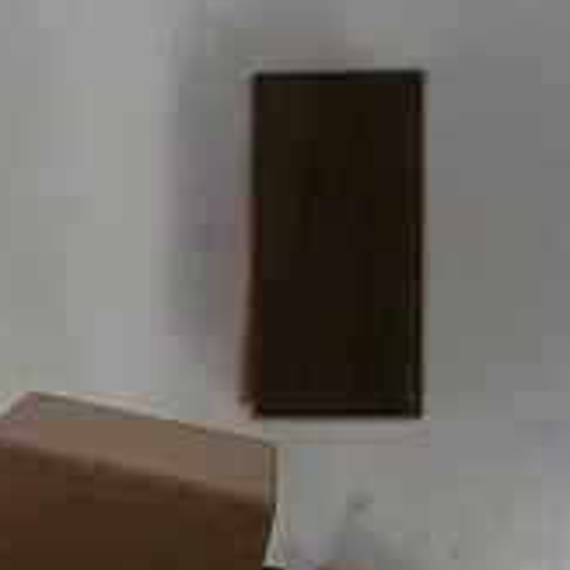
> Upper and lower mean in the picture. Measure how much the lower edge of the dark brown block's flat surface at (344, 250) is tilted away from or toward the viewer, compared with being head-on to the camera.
3 degrees toward
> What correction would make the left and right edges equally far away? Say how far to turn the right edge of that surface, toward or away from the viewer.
Turn it 4 degrees toward the viewer
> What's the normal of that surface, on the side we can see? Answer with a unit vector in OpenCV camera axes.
[0.03, -0.03, -1.00]
